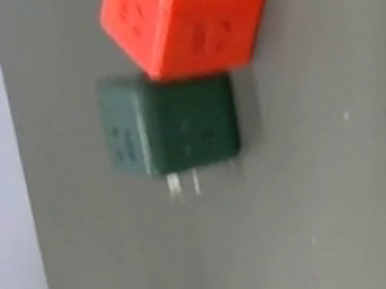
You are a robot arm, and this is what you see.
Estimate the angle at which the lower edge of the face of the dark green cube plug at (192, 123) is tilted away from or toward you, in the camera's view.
4 degrees away.
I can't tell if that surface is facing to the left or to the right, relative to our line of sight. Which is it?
Right.
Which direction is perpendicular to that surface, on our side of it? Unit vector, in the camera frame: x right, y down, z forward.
x=0.48, y=0.08, z=-0.87
